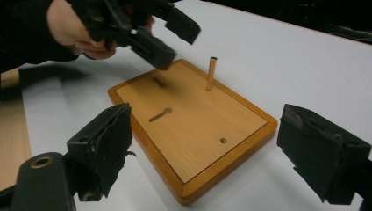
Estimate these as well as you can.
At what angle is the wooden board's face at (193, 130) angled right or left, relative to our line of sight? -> left by 3 deg
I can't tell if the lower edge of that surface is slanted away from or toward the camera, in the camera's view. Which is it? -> toward the camera
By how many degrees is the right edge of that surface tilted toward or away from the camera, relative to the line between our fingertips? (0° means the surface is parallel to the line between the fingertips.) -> toward the camera by 4 deg
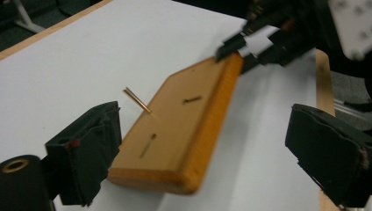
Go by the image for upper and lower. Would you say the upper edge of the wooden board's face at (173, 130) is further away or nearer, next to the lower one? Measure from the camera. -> further away
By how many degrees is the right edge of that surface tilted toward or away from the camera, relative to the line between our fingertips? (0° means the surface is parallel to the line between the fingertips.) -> toward the camera by 33 deg
